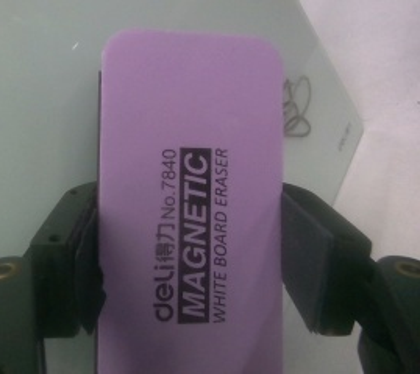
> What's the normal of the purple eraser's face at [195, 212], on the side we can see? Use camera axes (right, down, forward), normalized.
x=0.28, y=-0.09, z=-0.96
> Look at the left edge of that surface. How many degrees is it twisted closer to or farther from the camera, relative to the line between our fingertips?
7° closer.
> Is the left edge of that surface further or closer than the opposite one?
Closer.
